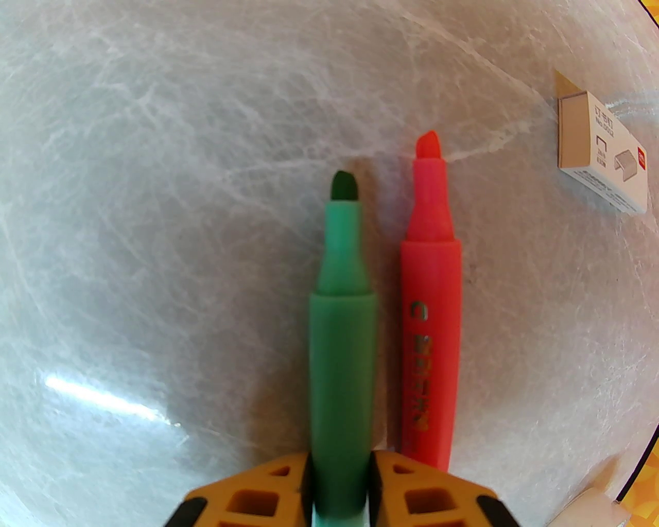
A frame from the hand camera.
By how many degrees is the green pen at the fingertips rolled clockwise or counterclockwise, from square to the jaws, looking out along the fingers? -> Clockwise by 1°
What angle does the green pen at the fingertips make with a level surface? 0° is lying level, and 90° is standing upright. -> 6°
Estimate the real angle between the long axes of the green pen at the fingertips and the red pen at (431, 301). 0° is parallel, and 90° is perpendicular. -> 4°
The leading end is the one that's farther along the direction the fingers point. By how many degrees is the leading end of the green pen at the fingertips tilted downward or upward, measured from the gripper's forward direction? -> Upward by 67°
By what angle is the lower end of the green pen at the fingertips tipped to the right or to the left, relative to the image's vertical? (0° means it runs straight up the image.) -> To the left by 1°
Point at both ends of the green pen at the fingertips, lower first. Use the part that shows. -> (339, 525) and (343, 171)
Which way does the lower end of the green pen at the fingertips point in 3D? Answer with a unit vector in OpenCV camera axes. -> [0.00, 1.00, 0.02]
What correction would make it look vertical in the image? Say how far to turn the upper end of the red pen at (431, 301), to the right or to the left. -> Turn it to the left by 1°
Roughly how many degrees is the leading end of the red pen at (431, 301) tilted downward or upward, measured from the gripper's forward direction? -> Upward by 71°
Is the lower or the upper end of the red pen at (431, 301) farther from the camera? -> The lower end
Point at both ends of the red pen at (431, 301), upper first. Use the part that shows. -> (426, 131) and (419, 470)
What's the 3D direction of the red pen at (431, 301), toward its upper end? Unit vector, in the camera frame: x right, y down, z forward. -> [-0.04, -1.00, -0.08]
